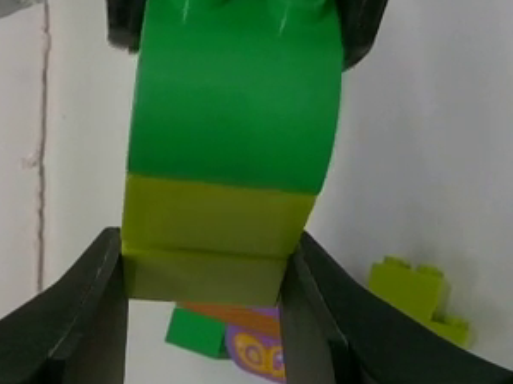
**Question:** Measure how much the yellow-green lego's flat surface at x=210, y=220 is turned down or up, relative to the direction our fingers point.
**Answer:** 2° up

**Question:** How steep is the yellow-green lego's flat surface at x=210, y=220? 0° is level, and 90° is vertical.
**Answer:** 66°

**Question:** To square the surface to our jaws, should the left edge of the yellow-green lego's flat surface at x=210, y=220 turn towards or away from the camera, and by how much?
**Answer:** turn it 3° towards the camera

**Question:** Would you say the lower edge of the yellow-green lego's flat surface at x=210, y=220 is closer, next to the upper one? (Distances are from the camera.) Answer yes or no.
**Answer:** no

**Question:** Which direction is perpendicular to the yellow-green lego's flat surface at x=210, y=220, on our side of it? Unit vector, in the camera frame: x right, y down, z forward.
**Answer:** [0.00, 0.77, -0.64]

